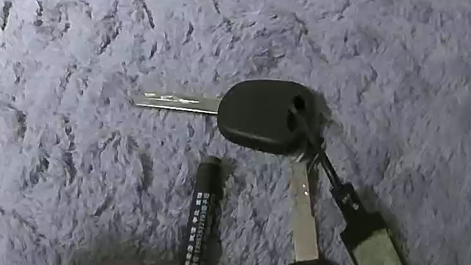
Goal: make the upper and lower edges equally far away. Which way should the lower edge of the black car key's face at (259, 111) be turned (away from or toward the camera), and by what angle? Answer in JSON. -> {"turn": "away", "degrees": 32}
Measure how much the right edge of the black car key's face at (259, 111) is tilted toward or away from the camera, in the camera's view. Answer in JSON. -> {"direction": "toward", "degrees": 14}
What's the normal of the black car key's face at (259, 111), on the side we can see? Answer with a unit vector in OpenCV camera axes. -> x=-0.25, y=-0.47, z=-0.85
